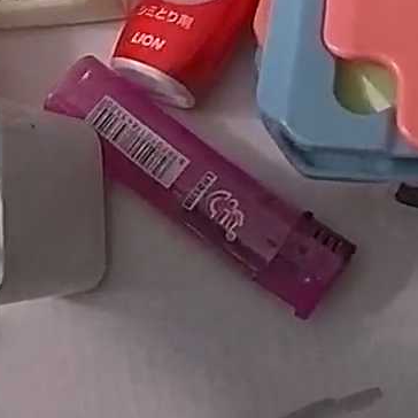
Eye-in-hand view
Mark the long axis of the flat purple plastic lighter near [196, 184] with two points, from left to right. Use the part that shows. [70, 67] and [329, 292]
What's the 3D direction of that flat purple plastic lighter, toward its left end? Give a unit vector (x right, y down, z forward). [-0.73, -0.66, 0.18]
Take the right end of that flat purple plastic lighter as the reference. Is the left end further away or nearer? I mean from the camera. further away
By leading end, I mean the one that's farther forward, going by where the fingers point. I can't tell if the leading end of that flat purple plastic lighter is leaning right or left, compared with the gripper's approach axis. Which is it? left
